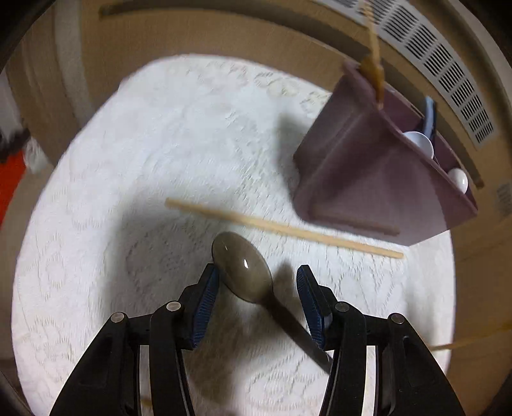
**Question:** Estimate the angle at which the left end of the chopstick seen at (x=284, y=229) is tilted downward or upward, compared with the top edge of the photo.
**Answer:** 13 degrees upward.

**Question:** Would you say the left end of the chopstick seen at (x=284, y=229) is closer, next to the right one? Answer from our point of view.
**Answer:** Yes.

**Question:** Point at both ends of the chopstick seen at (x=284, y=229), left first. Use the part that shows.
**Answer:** (x=165, y=201) and (x=403, y=256)

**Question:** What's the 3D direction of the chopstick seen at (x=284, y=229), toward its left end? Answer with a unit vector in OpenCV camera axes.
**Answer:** x=-0.95, y=-0.24, z=-0.18

